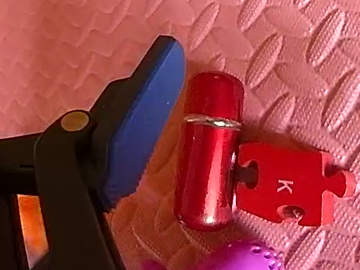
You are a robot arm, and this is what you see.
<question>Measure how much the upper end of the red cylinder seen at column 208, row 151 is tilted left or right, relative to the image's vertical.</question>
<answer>7 degrees right</answer>
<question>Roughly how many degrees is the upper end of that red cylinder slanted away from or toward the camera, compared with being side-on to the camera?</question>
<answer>3 degrees toward the camera</answer>
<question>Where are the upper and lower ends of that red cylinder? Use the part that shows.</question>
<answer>column 219, row 72 and column 199, row 230</answer>
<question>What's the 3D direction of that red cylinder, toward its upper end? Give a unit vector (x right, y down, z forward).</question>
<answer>x=0.17, y=-0.99, z=-0.01</answer>
